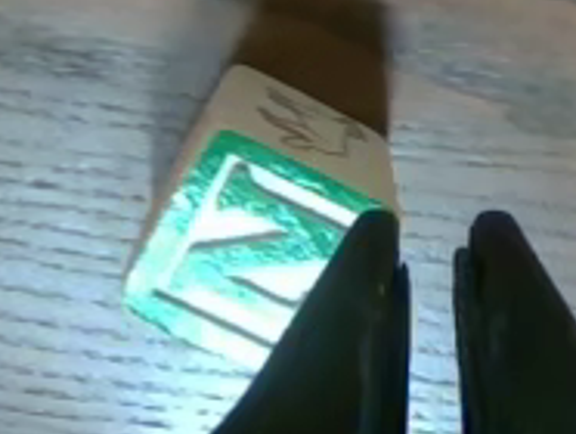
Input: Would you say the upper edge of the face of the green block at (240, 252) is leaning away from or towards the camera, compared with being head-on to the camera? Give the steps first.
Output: Normal (right, down, forward): x=-0.02, y=0.41, z=-0.91
Result: towards
